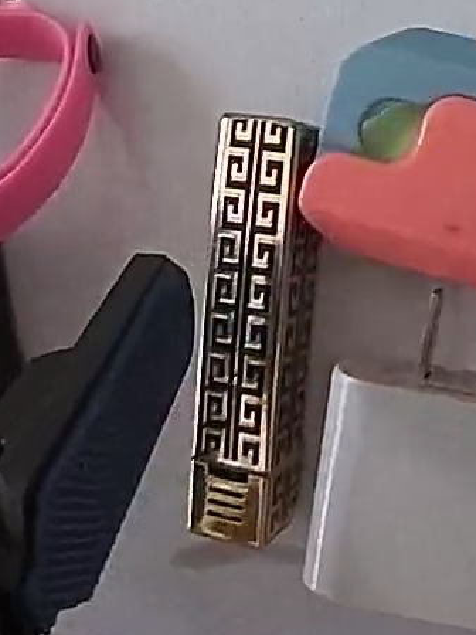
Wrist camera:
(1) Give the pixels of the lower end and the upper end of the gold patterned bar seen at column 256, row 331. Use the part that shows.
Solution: column 251, row 546 and column 268, row 116
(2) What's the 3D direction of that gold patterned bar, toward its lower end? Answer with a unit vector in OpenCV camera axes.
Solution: x=-0.06, y=0.98, z=0.17
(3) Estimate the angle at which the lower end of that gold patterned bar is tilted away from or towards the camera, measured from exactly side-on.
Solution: 11° away
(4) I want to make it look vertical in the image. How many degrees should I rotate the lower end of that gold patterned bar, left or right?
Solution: turn it 2° right
